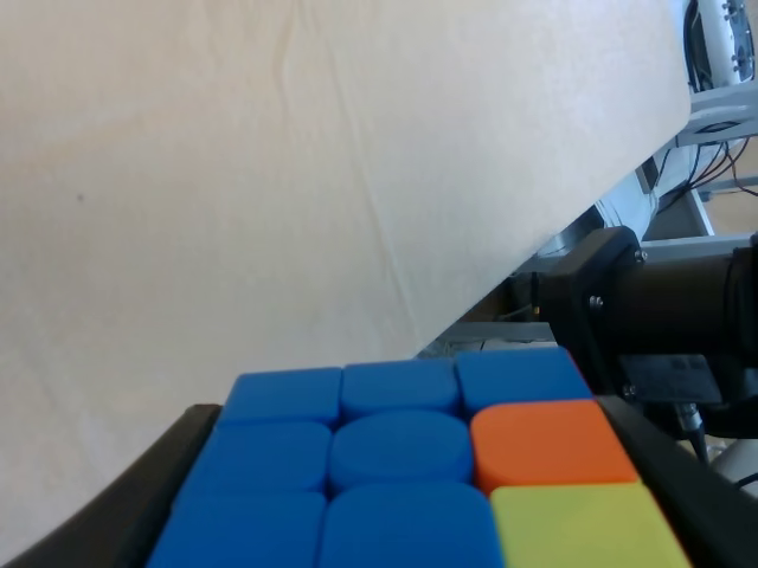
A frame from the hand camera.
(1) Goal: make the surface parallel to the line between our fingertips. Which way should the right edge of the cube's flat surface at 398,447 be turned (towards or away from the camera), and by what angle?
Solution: turn it away from the camera by 2 degrees
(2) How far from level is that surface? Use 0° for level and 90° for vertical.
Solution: 75 degrees
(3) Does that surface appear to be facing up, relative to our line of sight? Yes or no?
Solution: yes
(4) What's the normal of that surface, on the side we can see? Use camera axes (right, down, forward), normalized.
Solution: (-0.07, -0.94, -0.34)
